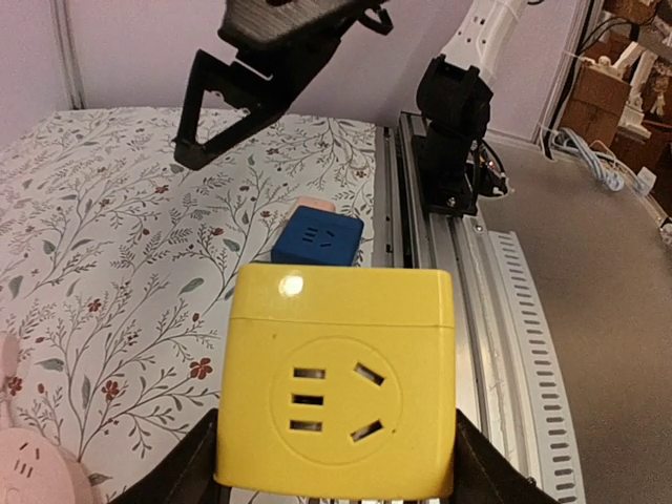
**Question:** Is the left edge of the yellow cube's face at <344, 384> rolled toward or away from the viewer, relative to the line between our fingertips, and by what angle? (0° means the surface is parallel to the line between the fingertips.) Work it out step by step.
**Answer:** Normal (right, down, forward): (-0.05, -0.39, -0.92)
Line between the fingertips: (1.00, 0.00, 0.01)
Result: 3° away from the viewer

